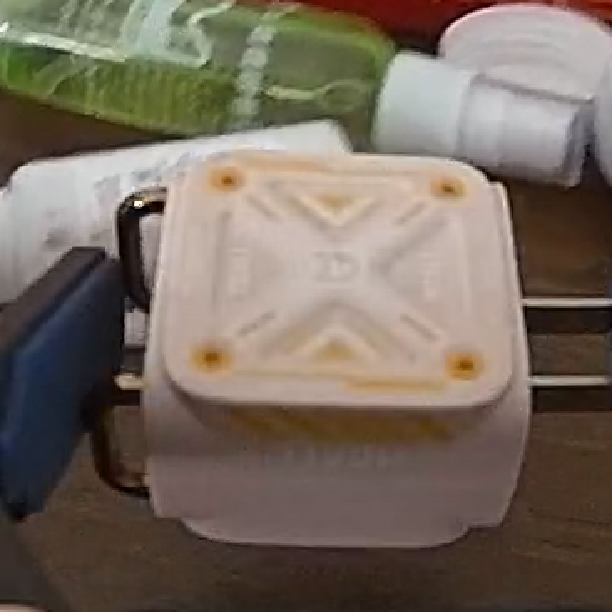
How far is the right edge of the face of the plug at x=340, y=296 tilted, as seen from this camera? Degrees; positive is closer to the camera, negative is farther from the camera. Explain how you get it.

Normal (right, down, forward): x=0.03, y=-0.62, z=-0.78
Result: -3

